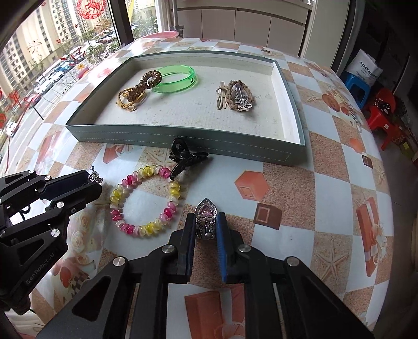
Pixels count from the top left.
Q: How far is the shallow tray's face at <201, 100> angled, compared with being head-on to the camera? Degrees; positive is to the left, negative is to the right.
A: 4
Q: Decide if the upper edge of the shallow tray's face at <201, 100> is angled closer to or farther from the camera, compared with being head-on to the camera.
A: farther
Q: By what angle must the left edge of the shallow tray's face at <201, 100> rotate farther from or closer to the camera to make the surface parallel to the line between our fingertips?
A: turn it closer to the camera by 2 degrees
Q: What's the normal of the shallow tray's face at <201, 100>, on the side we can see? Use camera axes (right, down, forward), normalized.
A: [0.00, -0.49, -0.87]
